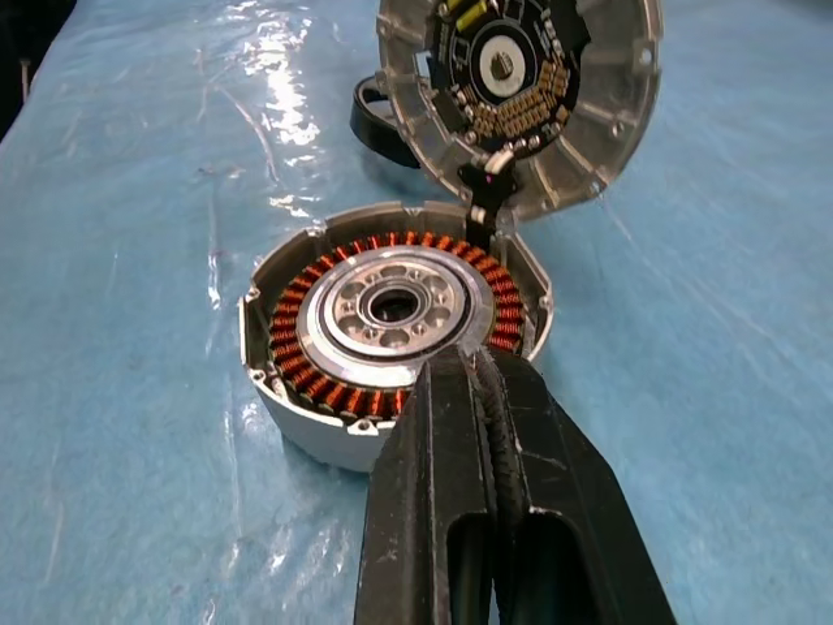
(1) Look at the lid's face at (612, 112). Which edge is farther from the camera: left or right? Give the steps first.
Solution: Normal (right, down, forward): x=-0.70, y=0.39, z=-0.60
Result: the left edge
